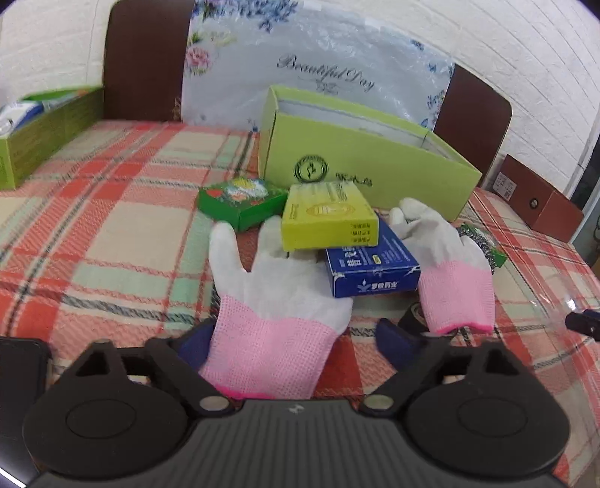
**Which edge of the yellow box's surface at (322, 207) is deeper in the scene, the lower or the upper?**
Upper

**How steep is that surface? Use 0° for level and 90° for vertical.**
23 deg

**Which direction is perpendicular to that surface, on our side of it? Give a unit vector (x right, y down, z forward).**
[-0.08, -0.89, -0.45]

